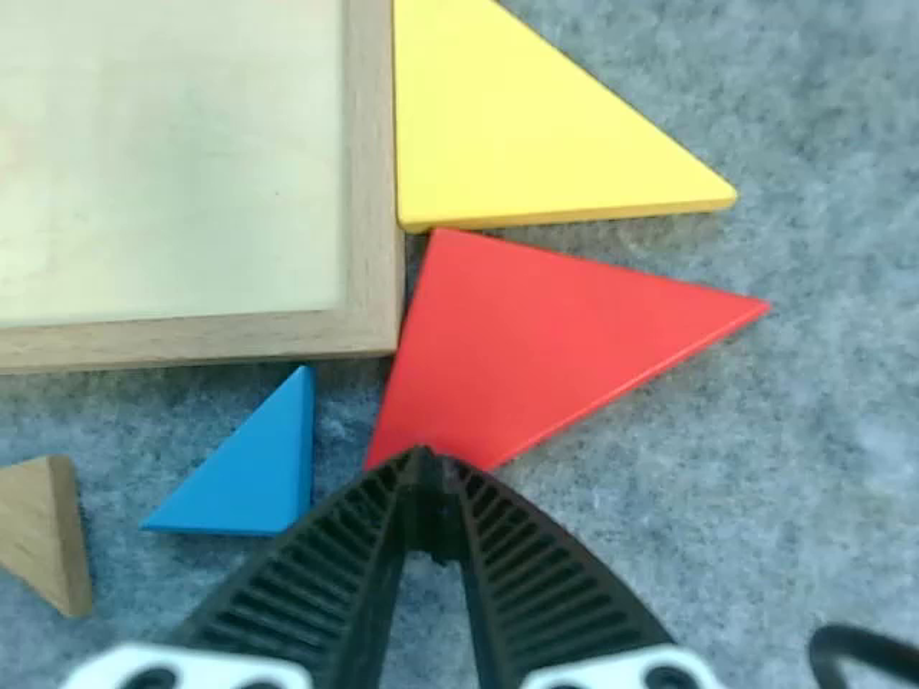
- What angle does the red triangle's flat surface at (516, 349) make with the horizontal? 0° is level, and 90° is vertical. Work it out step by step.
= Normal (right, down, forward): (-0.15, -0.15, -0.98)
Up: (-0.13, -0.11, -0.99)
Result: 2 degrees
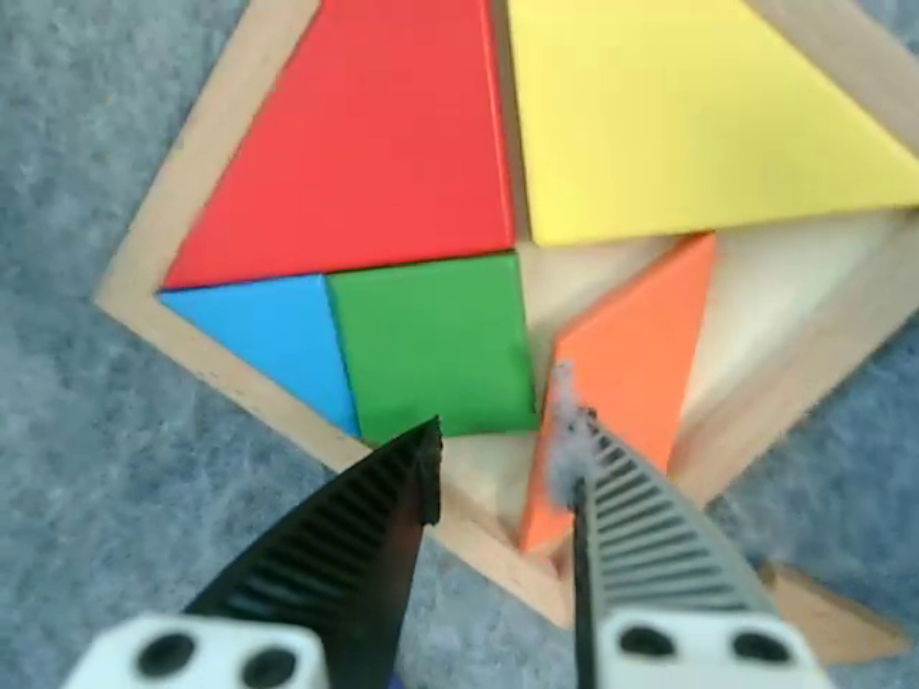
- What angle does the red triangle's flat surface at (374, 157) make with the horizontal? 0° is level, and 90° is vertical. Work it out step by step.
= Normal (right, down, forward): (-0.13, 0.31, -0.94)
Up: (-0.11, 0.33, -0.94)
Result: 2 degrees
